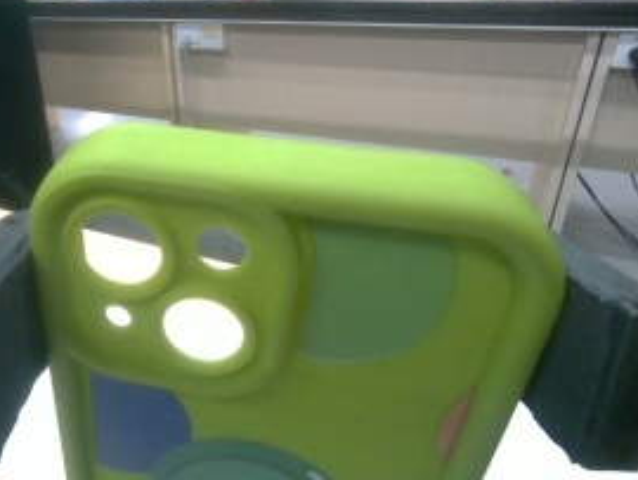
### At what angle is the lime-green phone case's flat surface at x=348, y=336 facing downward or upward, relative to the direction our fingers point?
Downward by 4°.

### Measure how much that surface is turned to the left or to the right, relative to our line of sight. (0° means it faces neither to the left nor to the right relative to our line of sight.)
To the right by 5°.

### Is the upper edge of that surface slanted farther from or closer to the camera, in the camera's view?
Closer to the camera.

